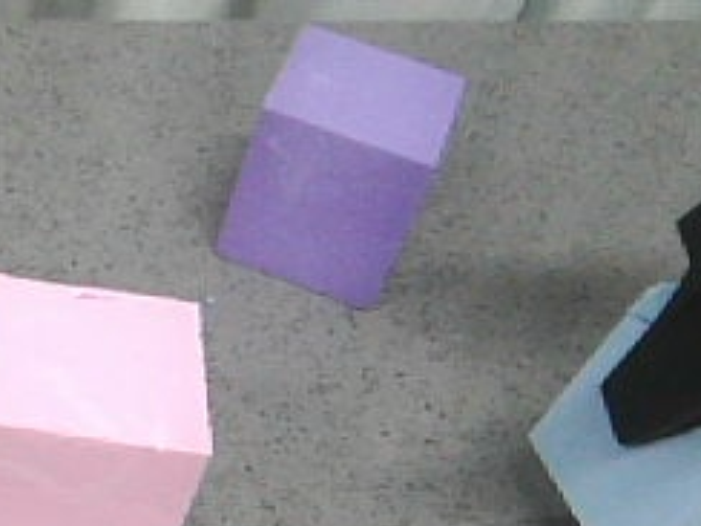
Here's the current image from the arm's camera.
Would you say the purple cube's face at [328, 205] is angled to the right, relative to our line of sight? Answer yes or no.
no
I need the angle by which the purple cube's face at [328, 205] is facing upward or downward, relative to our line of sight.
31 deg down
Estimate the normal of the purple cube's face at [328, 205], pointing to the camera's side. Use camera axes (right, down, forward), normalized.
(-0.20, 0.54, -0.82)
